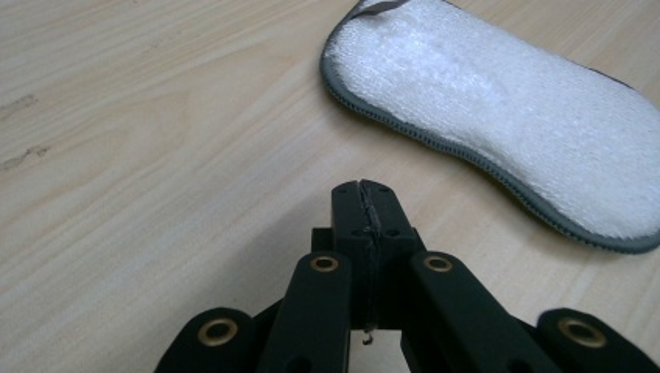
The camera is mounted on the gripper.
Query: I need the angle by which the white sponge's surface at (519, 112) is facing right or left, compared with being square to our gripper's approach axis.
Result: 8 deg right
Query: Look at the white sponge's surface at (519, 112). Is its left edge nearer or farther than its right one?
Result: Nearer
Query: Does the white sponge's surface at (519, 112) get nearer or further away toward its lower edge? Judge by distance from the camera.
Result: Nearer
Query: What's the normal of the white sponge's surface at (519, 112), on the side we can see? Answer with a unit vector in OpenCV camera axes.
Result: x=0.10, y=-0.40, z=-0.91
